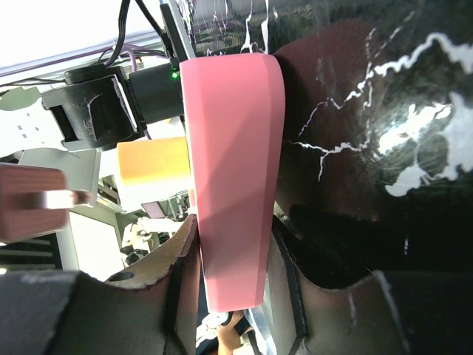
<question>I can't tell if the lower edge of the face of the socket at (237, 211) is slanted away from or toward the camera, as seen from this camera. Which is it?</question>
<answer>away</answer>
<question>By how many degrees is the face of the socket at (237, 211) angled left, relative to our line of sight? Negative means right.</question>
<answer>-11</answer>
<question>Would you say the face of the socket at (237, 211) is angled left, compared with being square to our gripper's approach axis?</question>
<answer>no</answer>
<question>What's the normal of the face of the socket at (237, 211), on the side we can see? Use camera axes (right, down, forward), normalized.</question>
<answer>(0.13, 0.64, -0.76)</answer>
